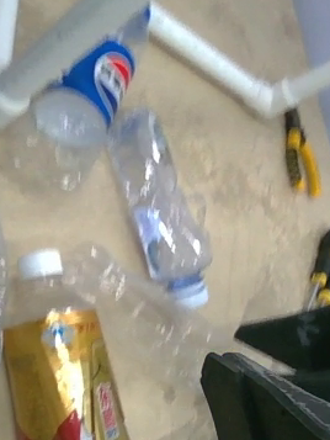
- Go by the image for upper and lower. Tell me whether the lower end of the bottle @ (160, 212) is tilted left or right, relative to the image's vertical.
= Right
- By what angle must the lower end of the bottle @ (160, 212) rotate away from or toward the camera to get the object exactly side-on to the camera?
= Turn it 4 degrees away from the camera
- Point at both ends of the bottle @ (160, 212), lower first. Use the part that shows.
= (194, 308) and (124, 114)
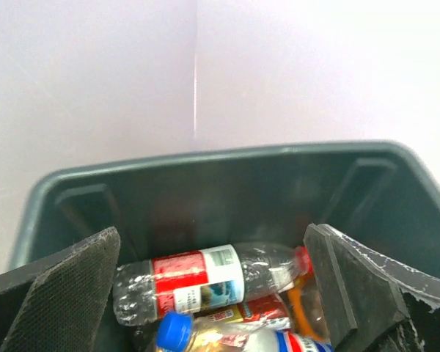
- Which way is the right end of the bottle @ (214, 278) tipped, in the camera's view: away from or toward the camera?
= Away from the camera
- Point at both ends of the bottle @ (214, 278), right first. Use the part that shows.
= (309, 259) and (112, 297)
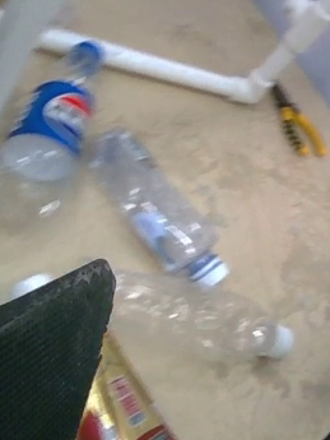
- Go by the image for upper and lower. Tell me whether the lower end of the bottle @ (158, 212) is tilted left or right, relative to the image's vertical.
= Right
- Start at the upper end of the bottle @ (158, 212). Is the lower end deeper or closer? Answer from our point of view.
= Closer
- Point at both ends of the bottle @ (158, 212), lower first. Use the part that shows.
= (215, 285) and (99, 136)
